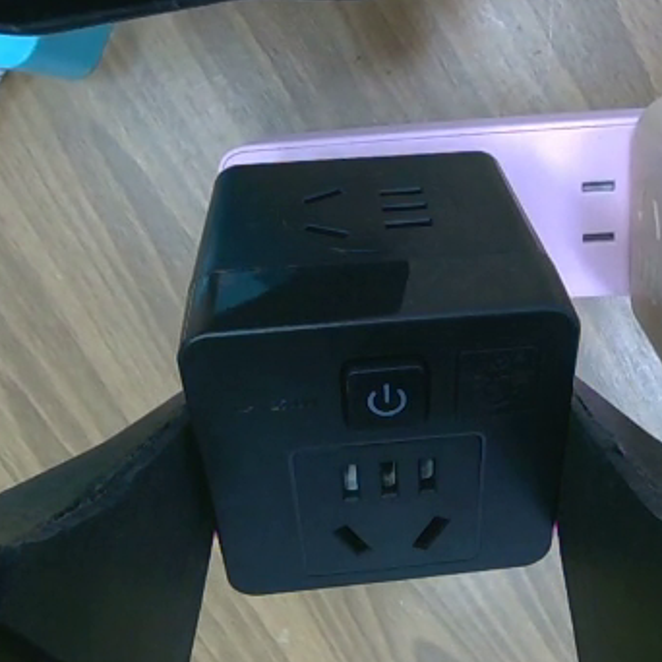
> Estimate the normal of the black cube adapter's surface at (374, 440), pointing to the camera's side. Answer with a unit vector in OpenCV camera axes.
x=0.00, y=0.57, z=-0.82
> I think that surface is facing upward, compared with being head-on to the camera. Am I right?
no
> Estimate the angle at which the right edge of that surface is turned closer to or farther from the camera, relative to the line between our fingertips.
5° farther
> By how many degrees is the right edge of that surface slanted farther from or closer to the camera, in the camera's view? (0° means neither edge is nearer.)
4° farther
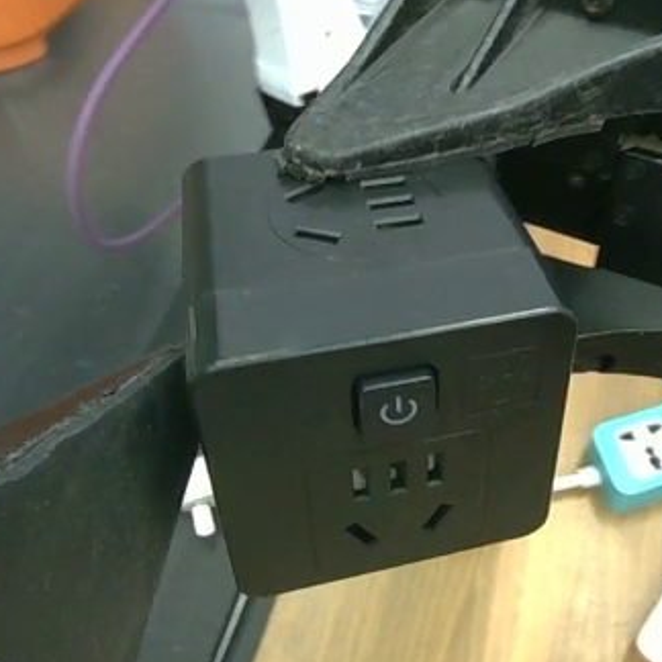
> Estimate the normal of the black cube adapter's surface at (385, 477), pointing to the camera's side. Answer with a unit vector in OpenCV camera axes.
x=0.15, y=0.62, z=-0.77
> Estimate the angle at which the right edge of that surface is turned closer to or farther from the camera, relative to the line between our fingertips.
16° farther
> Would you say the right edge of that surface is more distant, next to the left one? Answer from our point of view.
yes
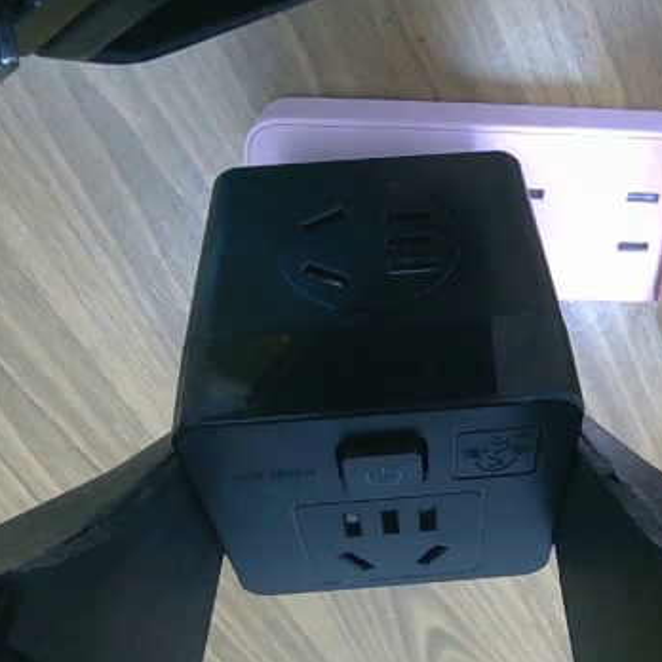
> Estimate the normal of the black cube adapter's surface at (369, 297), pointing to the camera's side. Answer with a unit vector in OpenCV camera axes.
x=-0.13, y=-0.63, z=-0.77
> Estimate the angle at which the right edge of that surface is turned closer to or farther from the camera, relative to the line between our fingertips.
1° closer
